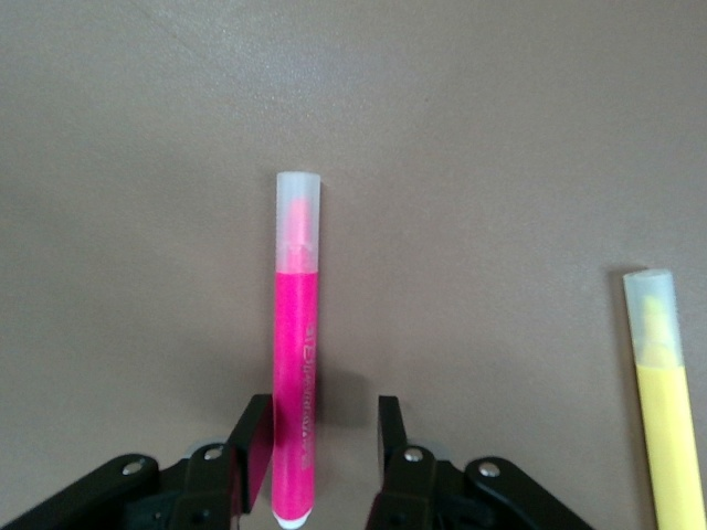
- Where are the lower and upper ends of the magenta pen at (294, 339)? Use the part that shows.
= (292, 528) and (296, 172)
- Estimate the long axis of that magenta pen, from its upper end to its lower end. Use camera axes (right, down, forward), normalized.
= (-0.01, 1.00, -0.01)
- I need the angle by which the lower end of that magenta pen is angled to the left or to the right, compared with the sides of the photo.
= left by 1°
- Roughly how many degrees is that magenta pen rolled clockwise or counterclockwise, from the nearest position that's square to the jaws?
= CW by 1°
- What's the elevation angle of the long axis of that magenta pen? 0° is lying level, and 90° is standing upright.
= 5°
